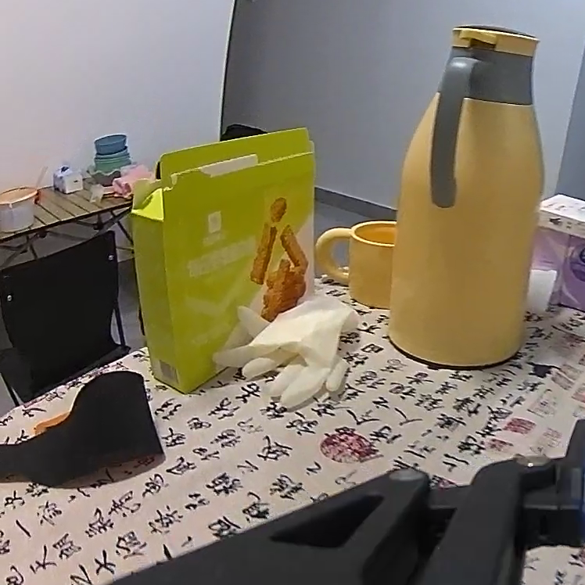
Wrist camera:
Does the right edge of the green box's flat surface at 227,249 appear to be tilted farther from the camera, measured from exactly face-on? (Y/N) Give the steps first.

Normal (right, down, forward): x=0.78, y=0.17, z=-0.60
Result: Y

